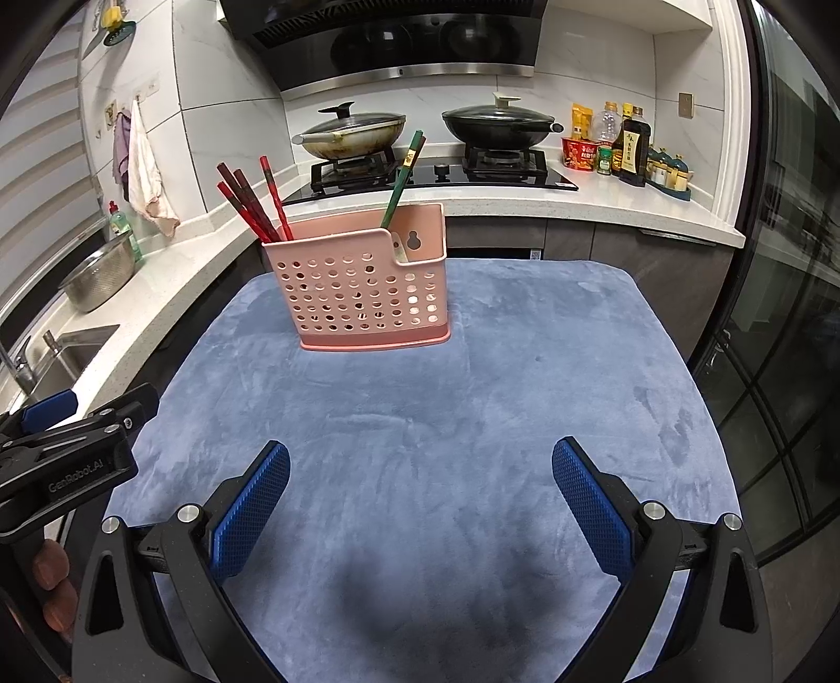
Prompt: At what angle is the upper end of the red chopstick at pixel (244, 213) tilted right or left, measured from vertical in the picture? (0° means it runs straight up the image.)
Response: left by 39 degrees

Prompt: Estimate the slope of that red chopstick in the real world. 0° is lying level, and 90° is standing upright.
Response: 67 degrees

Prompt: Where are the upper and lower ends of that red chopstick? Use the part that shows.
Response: (219, 182) and (269, 243)

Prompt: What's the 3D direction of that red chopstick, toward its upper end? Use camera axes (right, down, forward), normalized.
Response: [-0.47, -0.64, -0.61]

